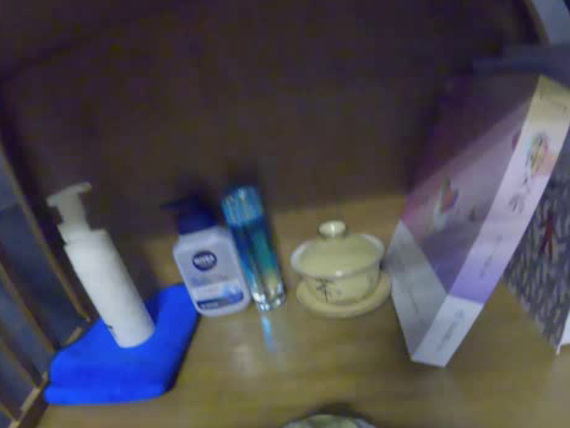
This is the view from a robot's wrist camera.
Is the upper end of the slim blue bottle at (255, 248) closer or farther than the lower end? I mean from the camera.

closer

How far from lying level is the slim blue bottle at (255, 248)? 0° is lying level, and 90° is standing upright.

83 degrees

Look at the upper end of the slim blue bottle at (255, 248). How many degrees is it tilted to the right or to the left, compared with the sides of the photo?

to the left by 17 degrees

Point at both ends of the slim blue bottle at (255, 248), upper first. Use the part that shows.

(236, 187) and (273, 308)

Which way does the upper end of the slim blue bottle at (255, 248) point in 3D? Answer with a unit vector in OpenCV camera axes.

[-0.17, -0.89, -0.43]

